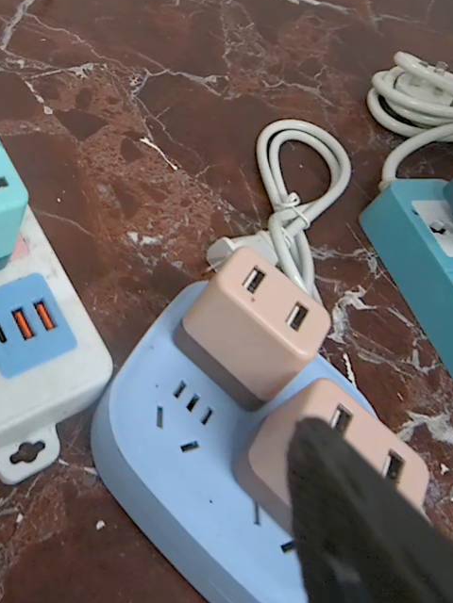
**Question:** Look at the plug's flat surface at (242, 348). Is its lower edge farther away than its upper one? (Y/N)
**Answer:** Y

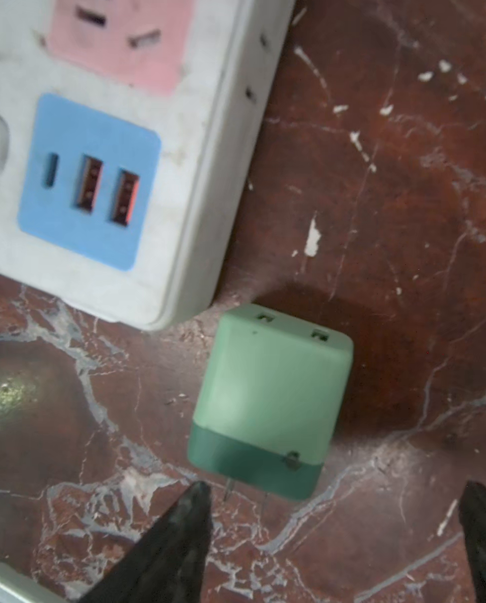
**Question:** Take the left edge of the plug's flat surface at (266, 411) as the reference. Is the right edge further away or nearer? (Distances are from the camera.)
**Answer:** Nearer

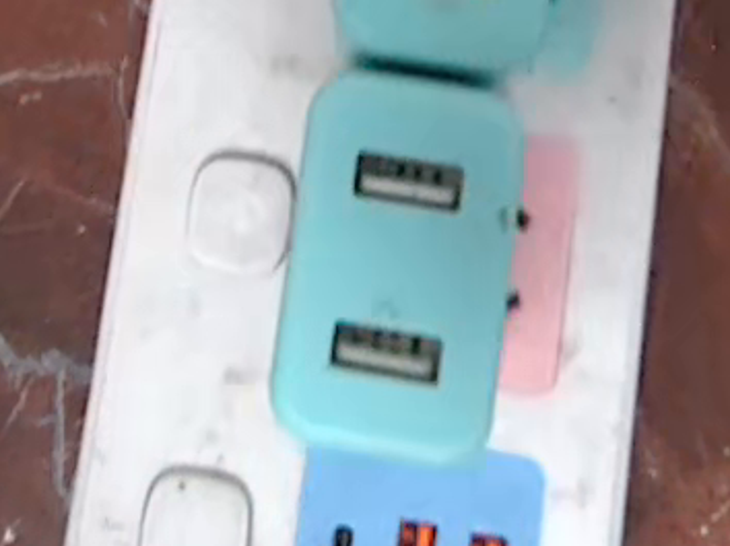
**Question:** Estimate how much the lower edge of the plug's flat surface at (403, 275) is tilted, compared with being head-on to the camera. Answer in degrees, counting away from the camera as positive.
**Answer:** 6

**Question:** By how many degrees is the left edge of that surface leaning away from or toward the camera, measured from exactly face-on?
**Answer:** 1 degree toward

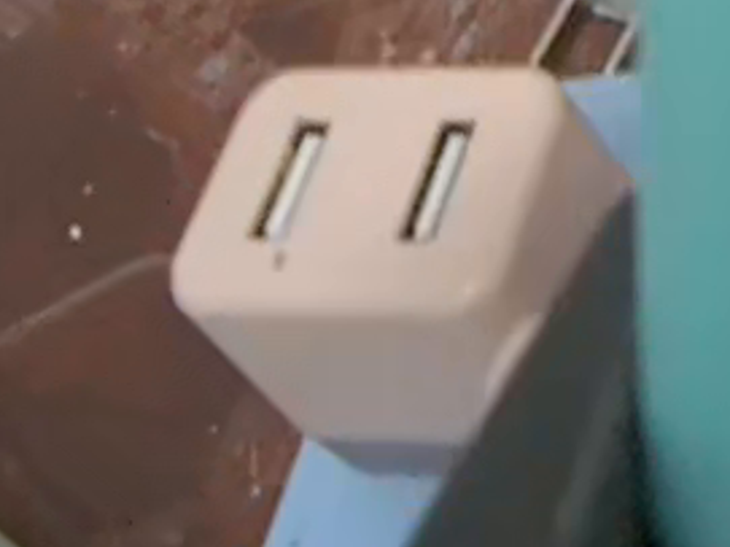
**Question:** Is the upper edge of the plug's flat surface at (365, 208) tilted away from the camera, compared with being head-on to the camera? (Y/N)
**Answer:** Y

